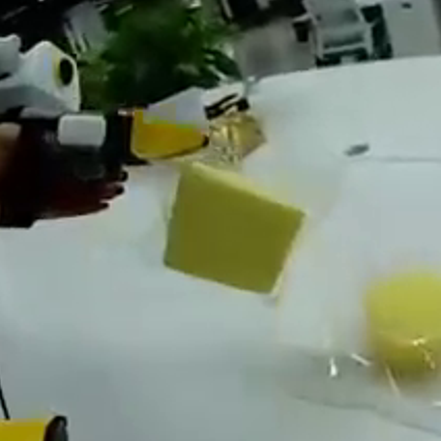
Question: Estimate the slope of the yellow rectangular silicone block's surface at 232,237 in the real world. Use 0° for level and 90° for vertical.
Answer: 71°

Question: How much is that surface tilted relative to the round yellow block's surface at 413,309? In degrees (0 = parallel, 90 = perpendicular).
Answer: 67°

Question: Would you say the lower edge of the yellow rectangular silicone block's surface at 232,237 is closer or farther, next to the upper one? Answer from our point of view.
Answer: Farther

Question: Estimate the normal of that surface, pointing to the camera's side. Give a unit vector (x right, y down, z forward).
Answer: (-0.12, 0.18, -0.98)

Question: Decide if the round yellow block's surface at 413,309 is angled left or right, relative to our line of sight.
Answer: Left

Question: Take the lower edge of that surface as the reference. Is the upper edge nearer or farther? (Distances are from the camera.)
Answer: Farther

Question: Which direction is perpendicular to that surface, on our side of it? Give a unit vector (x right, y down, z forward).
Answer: (-0.40, -0.77, -0.49)

